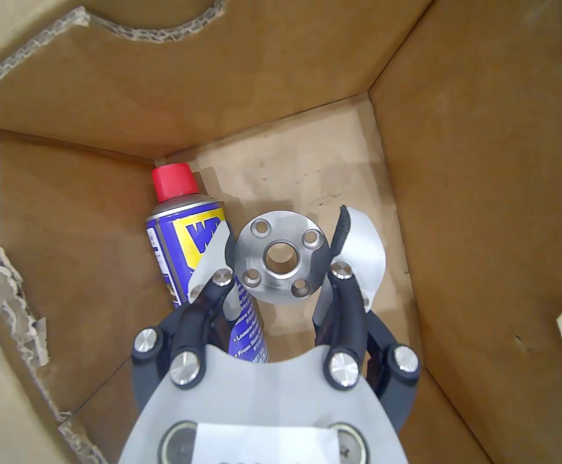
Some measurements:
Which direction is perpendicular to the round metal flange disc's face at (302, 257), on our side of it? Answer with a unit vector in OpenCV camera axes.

[-0.03, 0.01, -1.00]

